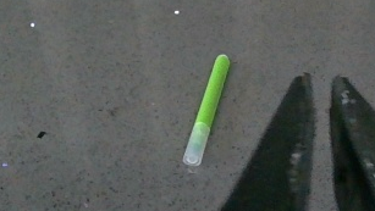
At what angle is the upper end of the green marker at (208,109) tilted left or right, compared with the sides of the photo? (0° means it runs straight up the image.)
right by 17 degrees

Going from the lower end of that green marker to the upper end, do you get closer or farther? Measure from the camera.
farther

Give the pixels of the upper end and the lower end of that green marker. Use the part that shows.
(225,55) and (190,165)

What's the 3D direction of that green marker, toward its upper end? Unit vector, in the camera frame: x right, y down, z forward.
(0.25, -0.71, 0.66)

